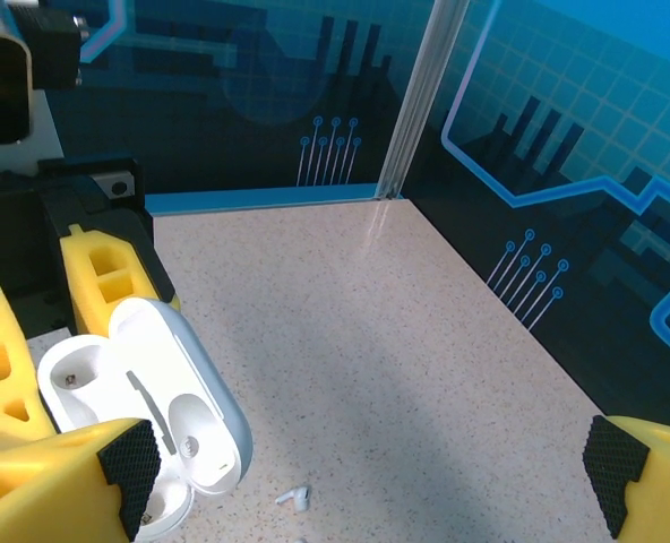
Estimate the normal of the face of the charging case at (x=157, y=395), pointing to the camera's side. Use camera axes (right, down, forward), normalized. [-0.36, -0.01, -0.93]
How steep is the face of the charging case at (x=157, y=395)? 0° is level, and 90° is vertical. 58 degrees.
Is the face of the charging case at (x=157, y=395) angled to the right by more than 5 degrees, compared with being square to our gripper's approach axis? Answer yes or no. No.
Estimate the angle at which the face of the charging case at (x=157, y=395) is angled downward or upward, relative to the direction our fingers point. Upward by 26 degrees.
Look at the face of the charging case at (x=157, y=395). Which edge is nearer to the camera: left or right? The right edge.
